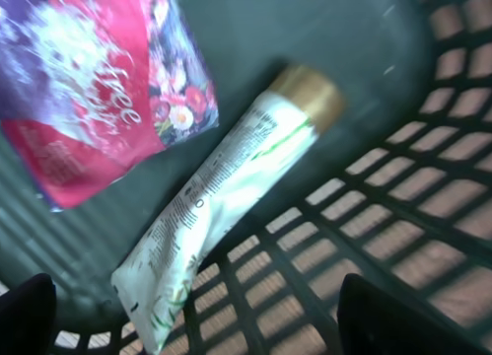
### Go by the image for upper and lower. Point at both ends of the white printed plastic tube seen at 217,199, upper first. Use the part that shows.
321,75 and 113,321

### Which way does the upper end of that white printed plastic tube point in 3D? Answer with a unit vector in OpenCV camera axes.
x=0.64, y=-0.77, z=-0.06

